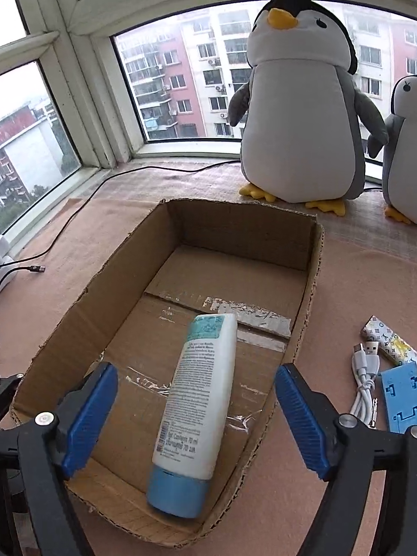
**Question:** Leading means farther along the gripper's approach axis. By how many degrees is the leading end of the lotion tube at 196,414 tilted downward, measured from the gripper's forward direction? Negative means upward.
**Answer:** -44

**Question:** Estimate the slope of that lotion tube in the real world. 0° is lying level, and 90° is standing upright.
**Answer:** 4°

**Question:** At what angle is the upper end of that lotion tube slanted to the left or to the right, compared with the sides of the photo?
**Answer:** To the right by 12°

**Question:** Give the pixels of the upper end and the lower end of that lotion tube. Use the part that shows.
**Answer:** 217,310 and 172,516

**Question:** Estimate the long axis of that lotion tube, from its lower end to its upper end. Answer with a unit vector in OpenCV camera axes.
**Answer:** (0.18, -0.80, 0.57)

